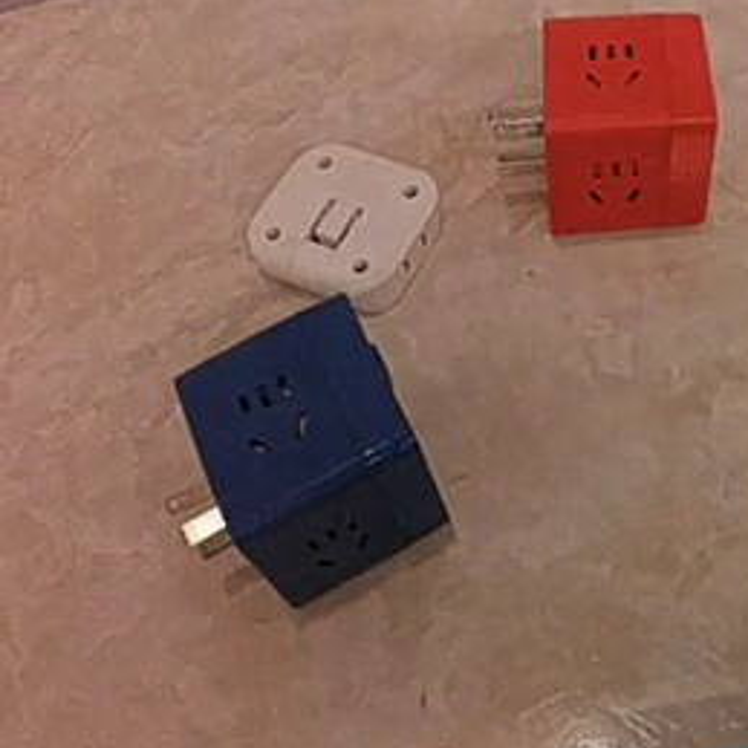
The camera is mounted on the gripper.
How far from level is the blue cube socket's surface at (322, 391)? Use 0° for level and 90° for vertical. 1°.
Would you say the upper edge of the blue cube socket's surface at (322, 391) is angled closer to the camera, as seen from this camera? Nope.
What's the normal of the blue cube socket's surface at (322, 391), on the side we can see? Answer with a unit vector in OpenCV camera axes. [-0.21, -0.49, -0.85]
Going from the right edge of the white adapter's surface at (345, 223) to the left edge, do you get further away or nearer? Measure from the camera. Further away.
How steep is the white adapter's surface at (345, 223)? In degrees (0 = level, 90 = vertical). 1°.
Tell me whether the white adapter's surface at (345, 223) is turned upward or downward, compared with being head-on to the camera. Upward.
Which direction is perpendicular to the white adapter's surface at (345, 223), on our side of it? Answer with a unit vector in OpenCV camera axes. [-0.22, -0.49, -0.84]
